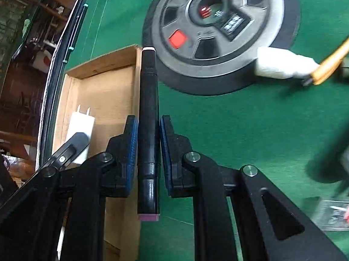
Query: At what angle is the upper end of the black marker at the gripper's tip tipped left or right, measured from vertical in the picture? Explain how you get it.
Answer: Ends: upper (x=149, y=47); lower (x=148, y=220)
Result: 0 degrees
